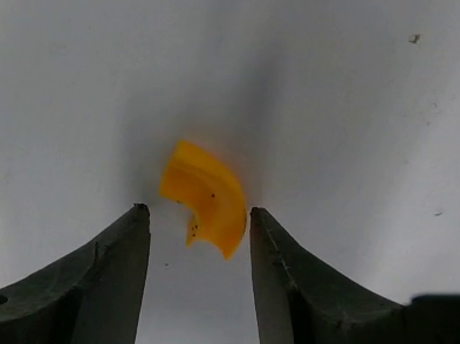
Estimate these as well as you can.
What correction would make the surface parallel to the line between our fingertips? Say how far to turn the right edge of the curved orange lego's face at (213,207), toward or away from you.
turn it 6° toward me
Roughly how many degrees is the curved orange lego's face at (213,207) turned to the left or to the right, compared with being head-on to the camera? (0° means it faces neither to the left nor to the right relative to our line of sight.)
7° right
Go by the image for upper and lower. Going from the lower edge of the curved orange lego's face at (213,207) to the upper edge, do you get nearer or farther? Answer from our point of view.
nearer
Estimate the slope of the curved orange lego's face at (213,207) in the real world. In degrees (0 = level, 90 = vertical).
7°
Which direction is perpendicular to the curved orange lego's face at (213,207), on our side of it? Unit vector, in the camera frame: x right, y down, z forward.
x=0.12, y=0.52, z=-0.85
